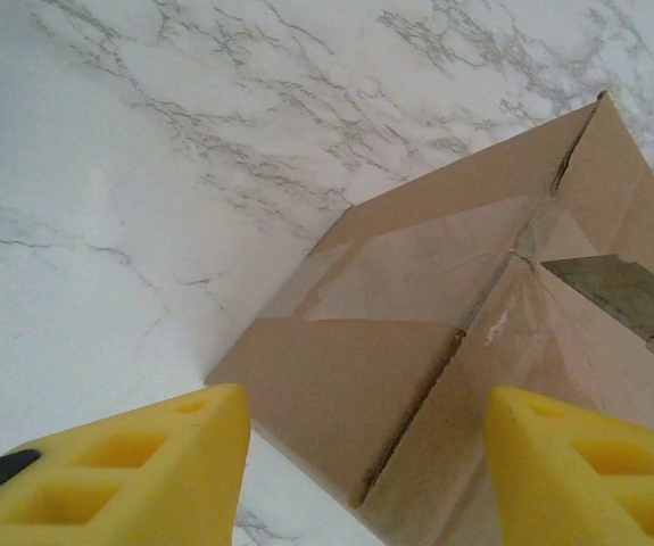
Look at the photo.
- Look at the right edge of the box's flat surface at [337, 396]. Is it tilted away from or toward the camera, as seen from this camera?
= Toward the camera
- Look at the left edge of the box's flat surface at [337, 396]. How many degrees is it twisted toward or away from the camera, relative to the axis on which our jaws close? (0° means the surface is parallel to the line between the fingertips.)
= 43 degrees away from the camera
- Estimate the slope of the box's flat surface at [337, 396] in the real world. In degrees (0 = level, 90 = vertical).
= 90 degrees
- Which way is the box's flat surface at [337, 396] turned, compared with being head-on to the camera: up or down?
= Up
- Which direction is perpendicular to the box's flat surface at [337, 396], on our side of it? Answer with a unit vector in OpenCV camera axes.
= [-0.71, -0.66, -0.26]
